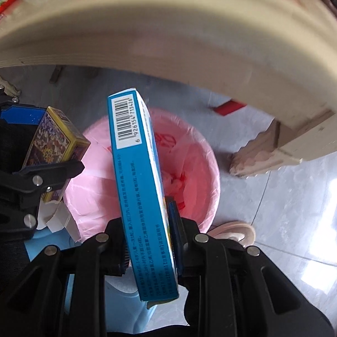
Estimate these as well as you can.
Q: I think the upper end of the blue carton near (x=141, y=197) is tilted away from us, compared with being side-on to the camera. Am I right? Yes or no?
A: Yes
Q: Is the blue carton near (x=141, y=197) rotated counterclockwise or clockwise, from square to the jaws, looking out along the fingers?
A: Counterclockwise
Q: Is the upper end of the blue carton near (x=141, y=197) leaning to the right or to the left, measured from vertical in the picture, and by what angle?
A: To the left by 10°
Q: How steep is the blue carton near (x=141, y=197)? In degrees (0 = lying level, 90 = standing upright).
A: 4°
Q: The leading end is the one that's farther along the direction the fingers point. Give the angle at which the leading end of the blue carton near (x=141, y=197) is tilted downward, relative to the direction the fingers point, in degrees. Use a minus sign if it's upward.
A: -59
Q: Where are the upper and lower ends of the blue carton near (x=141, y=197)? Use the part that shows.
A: (x=124, y=89) and (x=162, y=303)
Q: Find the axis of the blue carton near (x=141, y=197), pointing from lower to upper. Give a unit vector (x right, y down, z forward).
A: [-0.21, -0.95, 0.23]
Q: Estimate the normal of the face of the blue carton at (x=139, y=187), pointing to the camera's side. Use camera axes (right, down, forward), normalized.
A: [0.02, -0.24, -0.97]
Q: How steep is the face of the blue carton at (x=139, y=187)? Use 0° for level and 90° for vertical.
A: 7°
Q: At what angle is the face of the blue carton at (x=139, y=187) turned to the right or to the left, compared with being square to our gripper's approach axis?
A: To the left by 5°
